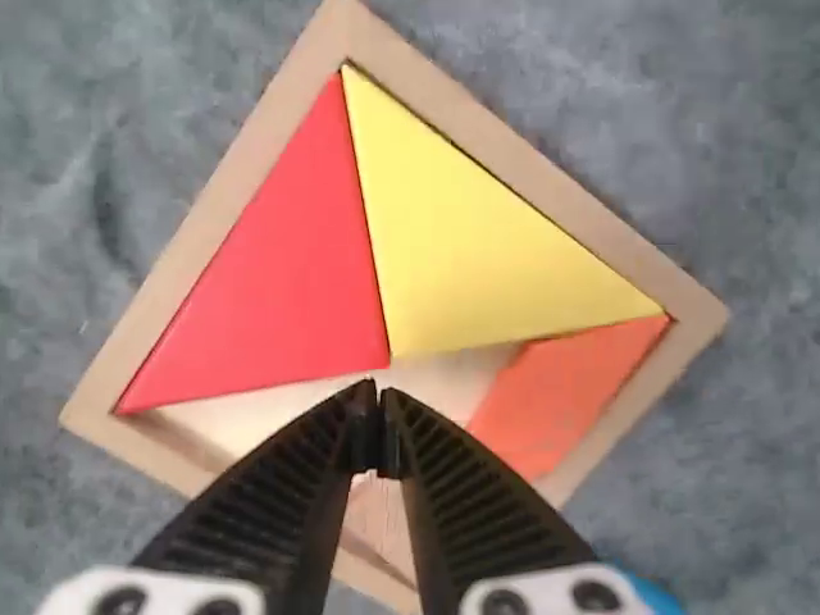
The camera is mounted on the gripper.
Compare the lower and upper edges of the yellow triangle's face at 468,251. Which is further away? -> The lower edge.
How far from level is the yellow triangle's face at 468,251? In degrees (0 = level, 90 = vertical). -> 1°.
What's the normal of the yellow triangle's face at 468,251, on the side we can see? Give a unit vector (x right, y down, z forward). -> x=0.05, y=0.26, z=-0.97
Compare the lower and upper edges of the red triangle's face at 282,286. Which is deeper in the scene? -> The lower edge.
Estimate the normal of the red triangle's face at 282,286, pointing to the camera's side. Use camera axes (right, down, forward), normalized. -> x=0.02, y=0.25, z=-0.97
